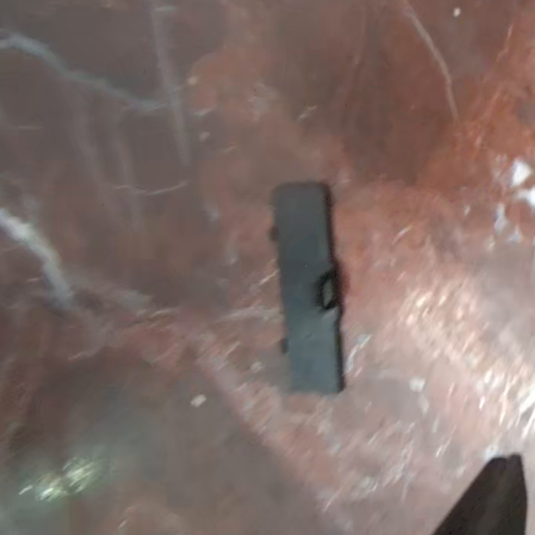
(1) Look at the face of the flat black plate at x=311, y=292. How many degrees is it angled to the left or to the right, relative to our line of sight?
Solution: to the left by 45 degrees
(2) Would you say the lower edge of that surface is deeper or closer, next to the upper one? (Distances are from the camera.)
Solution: deeper
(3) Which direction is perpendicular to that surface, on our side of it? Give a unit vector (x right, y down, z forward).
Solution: x=-0.74, y=0.17, z=-0.65
